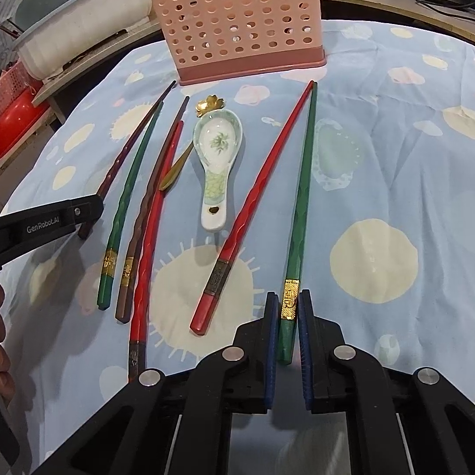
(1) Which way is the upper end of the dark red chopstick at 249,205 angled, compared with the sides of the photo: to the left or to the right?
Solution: right
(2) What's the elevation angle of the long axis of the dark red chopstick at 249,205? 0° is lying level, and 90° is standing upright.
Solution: 0 degrees
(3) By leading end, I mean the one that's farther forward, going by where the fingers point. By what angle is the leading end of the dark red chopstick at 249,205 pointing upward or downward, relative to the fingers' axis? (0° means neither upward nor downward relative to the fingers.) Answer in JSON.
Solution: {"direction": "up", "degrees": 45}
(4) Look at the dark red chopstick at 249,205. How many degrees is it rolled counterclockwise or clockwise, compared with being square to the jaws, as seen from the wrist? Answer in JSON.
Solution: {"direction": "CW", "degrees": 22}
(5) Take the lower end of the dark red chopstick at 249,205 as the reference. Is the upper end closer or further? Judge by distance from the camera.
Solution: further
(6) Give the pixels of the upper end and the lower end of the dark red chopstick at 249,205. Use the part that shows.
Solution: 312,81 and 195,333
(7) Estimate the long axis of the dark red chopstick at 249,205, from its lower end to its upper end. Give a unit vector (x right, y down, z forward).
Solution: (0.37, -0.83, 0.42)
